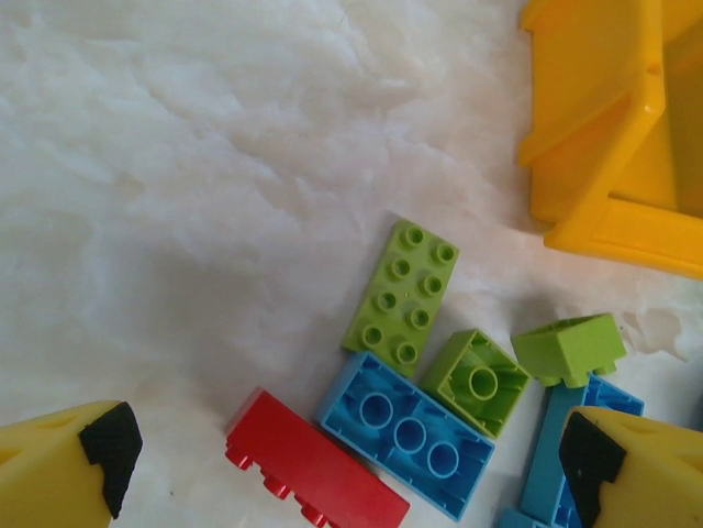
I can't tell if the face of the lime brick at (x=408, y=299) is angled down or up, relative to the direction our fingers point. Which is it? up
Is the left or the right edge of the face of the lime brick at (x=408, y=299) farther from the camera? the right edge
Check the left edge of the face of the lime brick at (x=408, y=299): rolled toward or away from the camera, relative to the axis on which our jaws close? toward the camera
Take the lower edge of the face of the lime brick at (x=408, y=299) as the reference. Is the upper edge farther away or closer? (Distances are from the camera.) farther away
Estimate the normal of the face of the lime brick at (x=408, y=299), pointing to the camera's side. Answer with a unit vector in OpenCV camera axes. [0.25, -0.23, -0.94]
